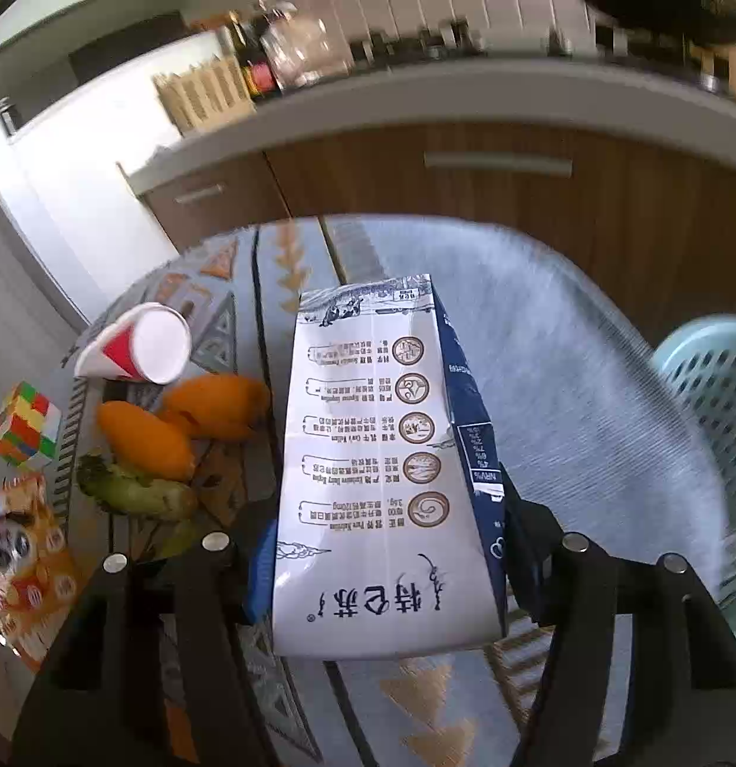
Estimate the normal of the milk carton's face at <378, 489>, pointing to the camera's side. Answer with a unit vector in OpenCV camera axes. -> [-0.07, -0.55, -0.83]
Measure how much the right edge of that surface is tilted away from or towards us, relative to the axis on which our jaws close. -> 0°.
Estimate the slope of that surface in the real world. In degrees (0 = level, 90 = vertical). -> 10°.
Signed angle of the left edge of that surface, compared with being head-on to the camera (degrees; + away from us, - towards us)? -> 3
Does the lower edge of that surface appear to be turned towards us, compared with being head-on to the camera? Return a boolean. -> True
